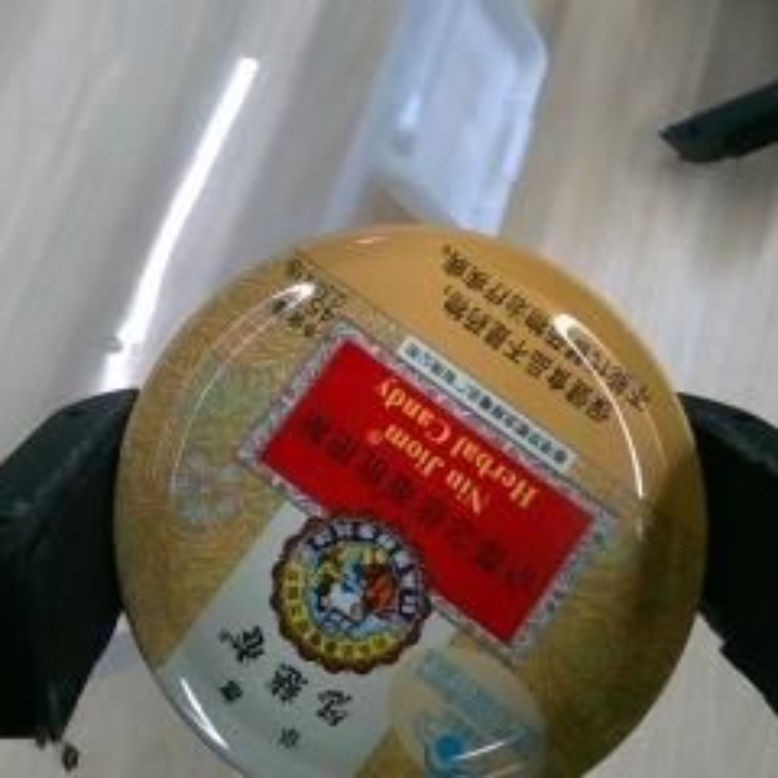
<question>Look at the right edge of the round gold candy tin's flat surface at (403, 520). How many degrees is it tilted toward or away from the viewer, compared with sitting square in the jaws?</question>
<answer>1 degree toward</answer>
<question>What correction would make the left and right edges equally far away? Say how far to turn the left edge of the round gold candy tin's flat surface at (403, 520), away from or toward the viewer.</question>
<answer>Turn it 5 degrees away from the viewer</answer>
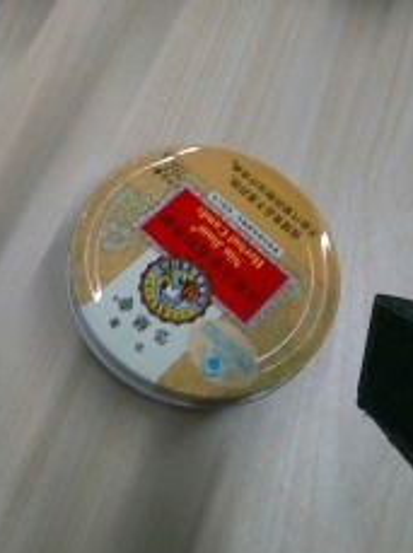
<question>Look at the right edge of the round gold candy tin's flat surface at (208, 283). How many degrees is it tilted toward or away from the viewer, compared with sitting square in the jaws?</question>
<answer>4 degrees away</answer>
